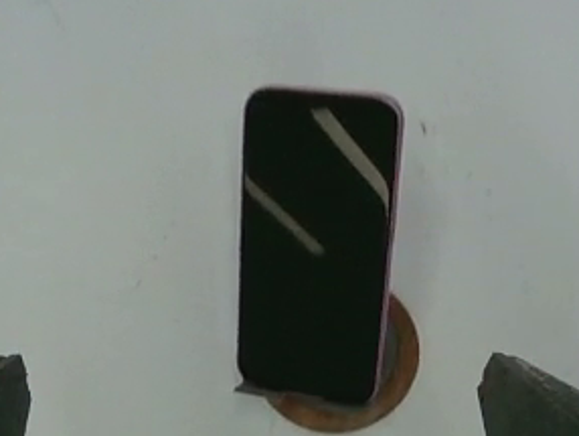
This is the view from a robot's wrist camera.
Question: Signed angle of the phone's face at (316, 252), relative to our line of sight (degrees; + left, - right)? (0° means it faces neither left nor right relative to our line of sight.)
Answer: 14

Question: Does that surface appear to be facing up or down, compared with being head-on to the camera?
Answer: Down.

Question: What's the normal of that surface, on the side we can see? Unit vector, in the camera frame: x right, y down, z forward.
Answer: [-0.27, 0.24, -0.93]

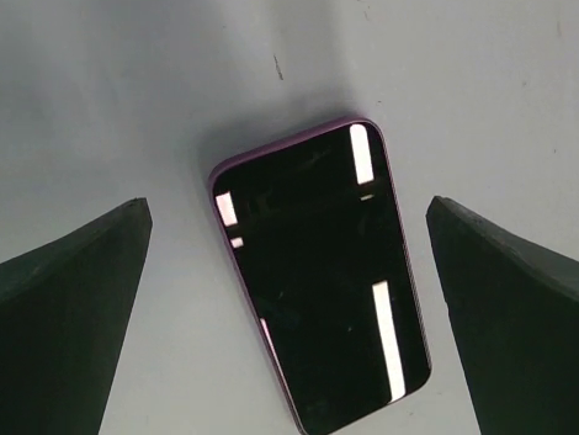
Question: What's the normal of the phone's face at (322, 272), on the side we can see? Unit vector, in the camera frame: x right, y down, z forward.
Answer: [0.29, 0.38, -0.87]

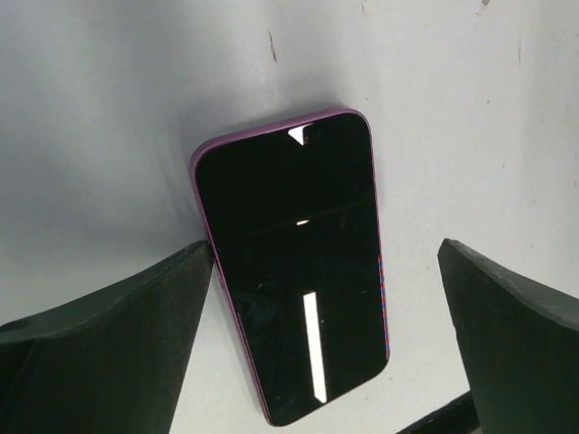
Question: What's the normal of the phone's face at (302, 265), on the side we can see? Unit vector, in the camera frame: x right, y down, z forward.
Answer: [0.38, 0.35, -0.85]

